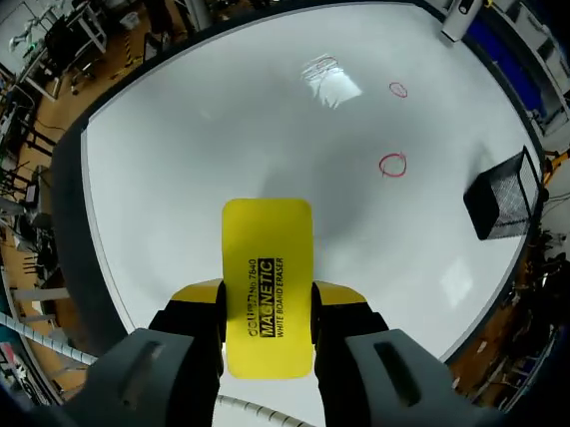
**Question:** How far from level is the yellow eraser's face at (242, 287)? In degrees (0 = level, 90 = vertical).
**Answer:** 3 degrees.

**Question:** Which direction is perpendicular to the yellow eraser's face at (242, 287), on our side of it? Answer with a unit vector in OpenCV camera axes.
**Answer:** (0.04, -0.17, -0.98)

